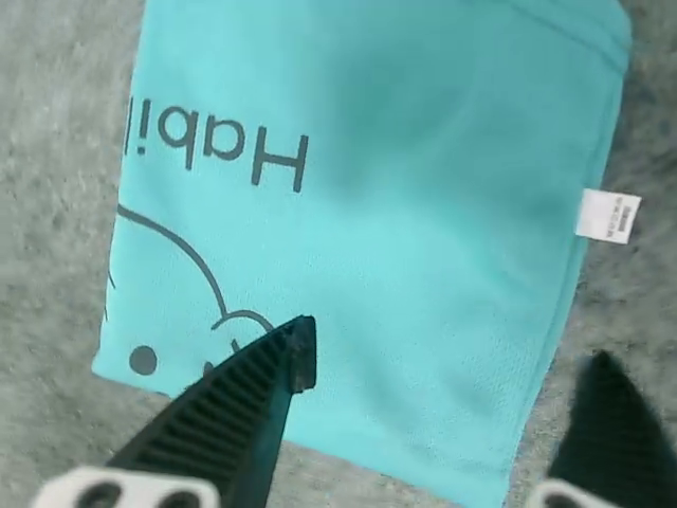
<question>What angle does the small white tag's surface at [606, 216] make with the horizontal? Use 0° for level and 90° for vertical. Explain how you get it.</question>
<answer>Normal (right, down, forward): [-0.10, 0.27, -0.96]
Up: [-0.15, 0.28, -0.95]
Result: 3 deg</answer>
